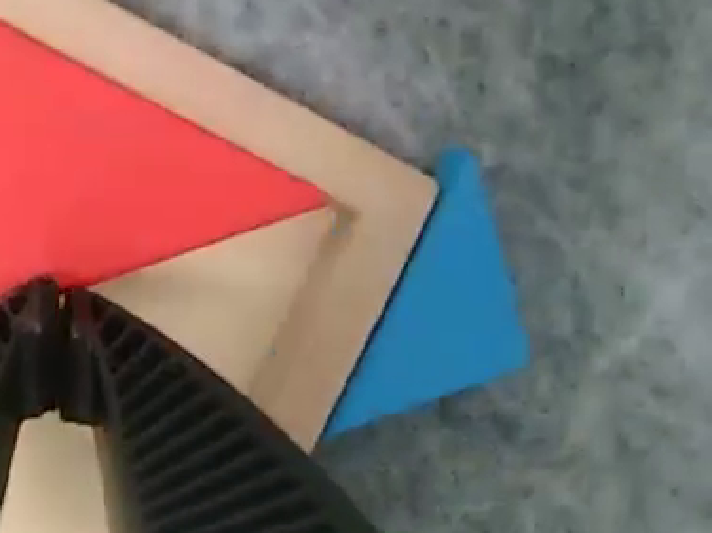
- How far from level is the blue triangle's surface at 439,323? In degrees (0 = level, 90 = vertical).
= 3 deg
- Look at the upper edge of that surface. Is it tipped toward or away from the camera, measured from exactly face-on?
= Toward
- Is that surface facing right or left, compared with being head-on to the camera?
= Right
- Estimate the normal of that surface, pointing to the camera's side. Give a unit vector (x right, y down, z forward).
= x=0.41, y=0.17, z=-0.89
